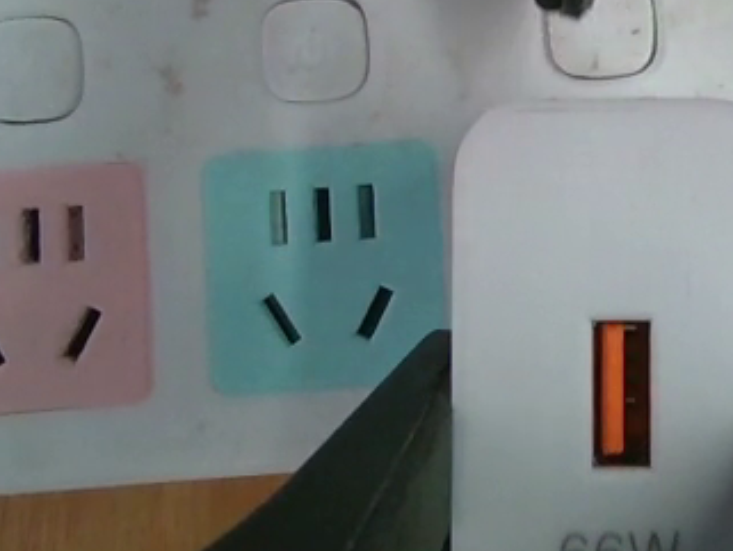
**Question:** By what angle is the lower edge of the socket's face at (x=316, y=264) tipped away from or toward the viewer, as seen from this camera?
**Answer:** Away from the viewer by 8 degrees

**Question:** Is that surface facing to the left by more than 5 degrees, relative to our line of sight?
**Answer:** Yes

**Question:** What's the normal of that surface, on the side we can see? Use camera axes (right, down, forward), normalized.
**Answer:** x=-0.27, y=0.14, z=-0.95

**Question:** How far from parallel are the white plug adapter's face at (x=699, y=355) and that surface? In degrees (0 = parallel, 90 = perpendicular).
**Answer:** 1 degree

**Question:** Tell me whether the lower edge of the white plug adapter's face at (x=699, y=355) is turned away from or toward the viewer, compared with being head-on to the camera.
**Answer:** Away from the viewer

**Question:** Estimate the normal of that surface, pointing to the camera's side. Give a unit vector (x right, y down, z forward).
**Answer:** x=-0.25, y=0.14, z=-0.96

